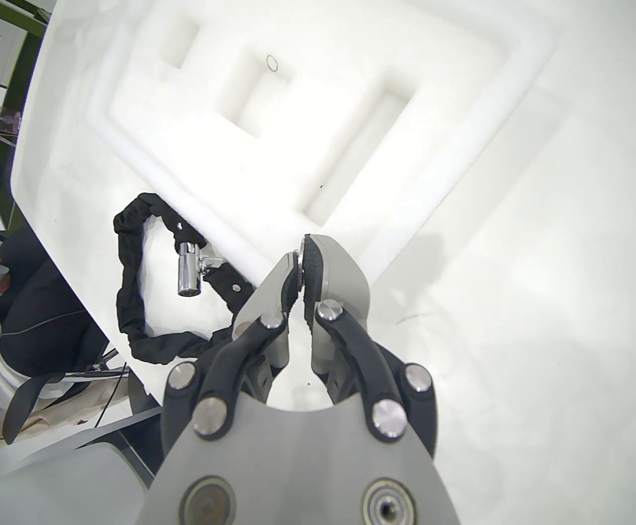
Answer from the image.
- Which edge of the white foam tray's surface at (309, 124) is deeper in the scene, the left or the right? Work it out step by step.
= Normal (right, down, forward): (-0.30, 0.15, -0.94)
Result: Left
